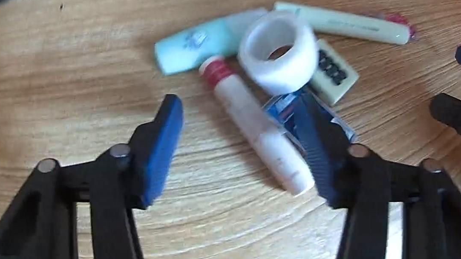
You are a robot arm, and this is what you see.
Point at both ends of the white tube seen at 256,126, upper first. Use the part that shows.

207,60 and 307,190

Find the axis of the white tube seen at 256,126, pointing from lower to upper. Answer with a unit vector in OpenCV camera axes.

(-0.58, -0.81, 0.13)

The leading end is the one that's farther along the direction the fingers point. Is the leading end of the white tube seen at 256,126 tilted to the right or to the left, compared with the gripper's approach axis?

left

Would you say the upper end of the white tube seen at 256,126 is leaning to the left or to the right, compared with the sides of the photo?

left

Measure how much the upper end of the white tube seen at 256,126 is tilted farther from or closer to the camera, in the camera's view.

farther by 5 degrees

